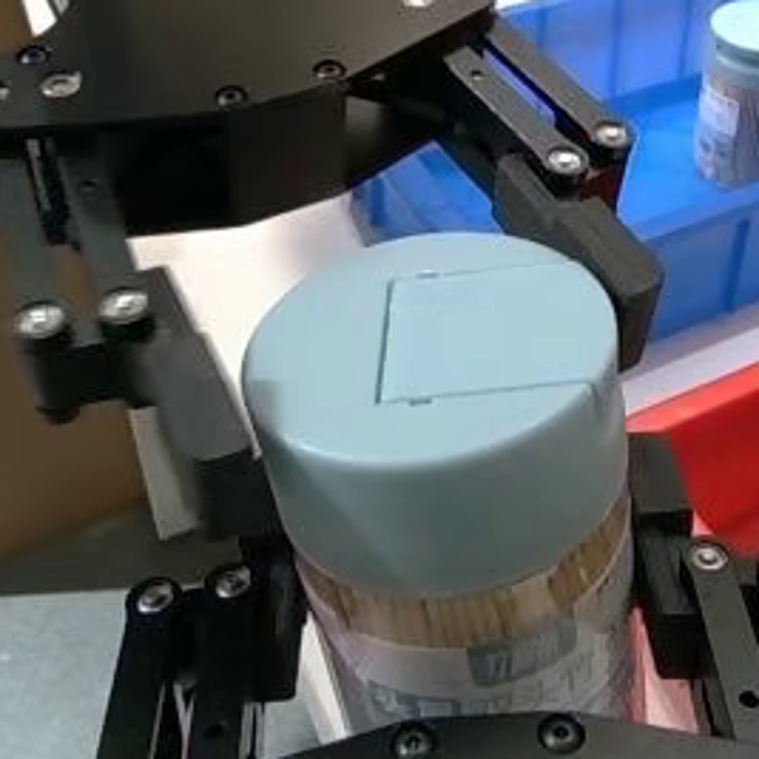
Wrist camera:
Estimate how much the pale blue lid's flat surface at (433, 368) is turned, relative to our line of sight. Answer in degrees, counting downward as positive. -50
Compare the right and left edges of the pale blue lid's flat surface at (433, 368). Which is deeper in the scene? left
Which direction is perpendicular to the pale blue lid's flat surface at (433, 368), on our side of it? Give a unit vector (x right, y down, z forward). (-0.19, -0.75, -0.63)
